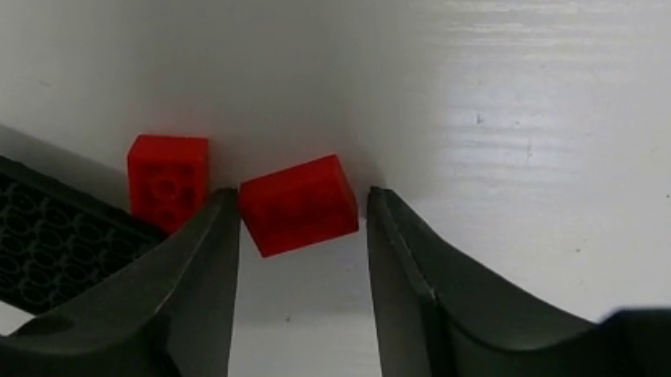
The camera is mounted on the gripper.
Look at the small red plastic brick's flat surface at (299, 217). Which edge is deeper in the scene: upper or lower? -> the lower edge
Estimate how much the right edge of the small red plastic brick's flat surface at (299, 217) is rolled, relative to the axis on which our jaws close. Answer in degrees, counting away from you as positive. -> -2
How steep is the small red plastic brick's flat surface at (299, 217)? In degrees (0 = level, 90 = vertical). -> 1°
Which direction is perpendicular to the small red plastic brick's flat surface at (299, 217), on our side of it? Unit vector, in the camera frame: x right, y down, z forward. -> [0.00, 0.53, -0.85]
